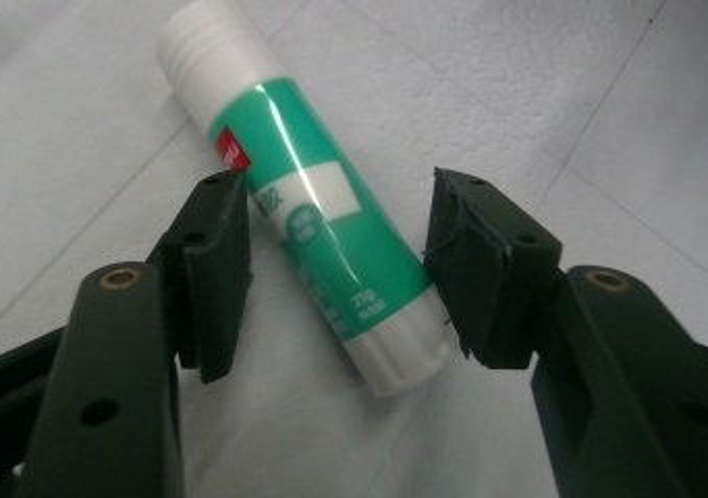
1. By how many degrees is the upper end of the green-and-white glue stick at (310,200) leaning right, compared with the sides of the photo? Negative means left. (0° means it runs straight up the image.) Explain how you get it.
Ends: upper (185,6); lower (424,379)
Result: -33
